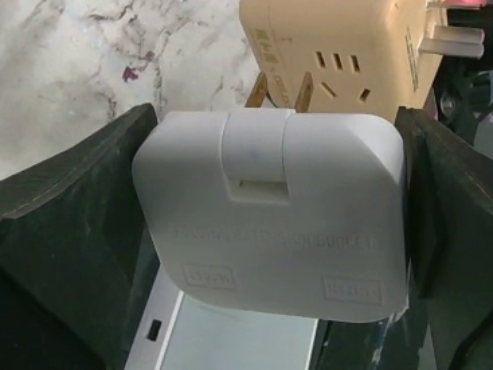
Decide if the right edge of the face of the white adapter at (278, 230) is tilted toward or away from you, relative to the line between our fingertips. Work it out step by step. Normal (right, down, forward): [-0.30, 0.55, -0.78]
Line between the fingertips: [0.99, 0.01, -0.11]
Result: Toward.
